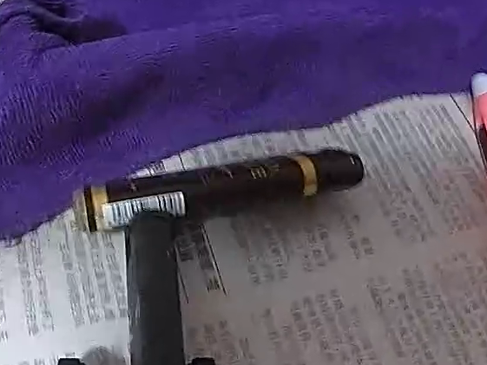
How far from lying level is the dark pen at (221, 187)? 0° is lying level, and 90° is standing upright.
3 degrees
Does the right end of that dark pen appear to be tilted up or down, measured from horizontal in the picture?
up
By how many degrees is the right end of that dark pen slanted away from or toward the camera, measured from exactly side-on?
17 degrees away from the camera
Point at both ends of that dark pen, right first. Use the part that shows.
(365, 168) and (76, 208)
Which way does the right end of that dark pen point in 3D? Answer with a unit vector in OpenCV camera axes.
(0.94, -0.13, 0.31)
